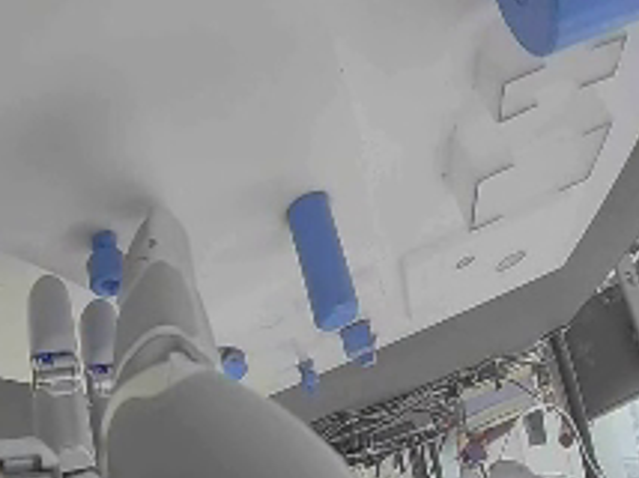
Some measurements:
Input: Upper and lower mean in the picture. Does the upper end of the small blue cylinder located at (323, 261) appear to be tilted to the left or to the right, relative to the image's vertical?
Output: to the left
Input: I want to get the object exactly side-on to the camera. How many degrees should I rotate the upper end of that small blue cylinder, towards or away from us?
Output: turn it towards us by 30 degrees
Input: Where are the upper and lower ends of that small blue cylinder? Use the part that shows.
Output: (303, 196) and (342, 327)
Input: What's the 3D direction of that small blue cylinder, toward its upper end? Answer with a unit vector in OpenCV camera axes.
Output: (-0.30, -0.79, 0.53)
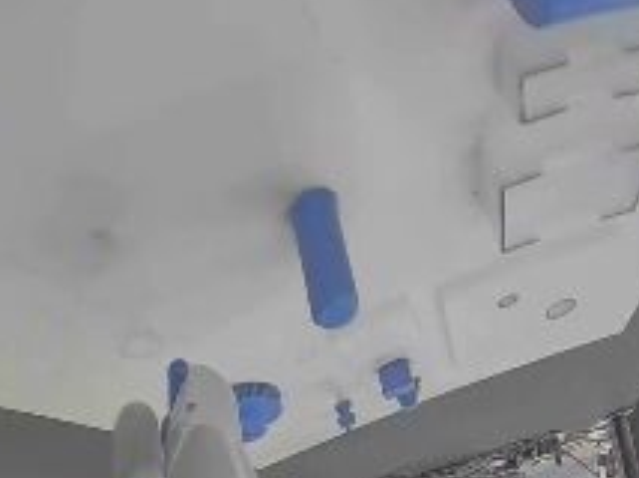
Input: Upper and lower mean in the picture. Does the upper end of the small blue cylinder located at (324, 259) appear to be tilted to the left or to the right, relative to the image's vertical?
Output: to the left
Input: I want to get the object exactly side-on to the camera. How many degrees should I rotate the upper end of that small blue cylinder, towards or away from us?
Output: turn it towards us by 40 degrees
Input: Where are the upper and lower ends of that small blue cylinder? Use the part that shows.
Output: (307, 190) and (340, 327)
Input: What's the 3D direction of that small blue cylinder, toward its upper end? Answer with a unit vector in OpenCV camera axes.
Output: (-0.21, -0.72, 0.66)
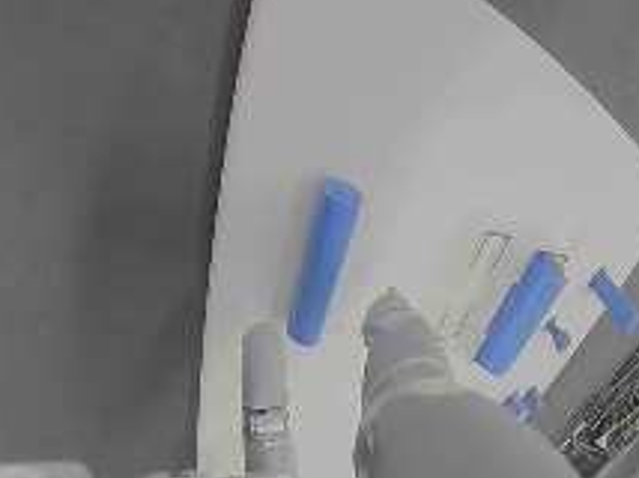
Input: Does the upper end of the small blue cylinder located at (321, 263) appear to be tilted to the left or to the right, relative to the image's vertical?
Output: to the right
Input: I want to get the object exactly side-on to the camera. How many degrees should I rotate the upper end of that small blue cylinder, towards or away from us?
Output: turn it away from us by 31 degrees
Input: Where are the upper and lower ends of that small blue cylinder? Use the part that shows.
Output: (343, 181) and (300, 344)
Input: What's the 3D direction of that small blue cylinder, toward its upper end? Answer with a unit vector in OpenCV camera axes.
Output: (0.27, -0.85, -0.46)
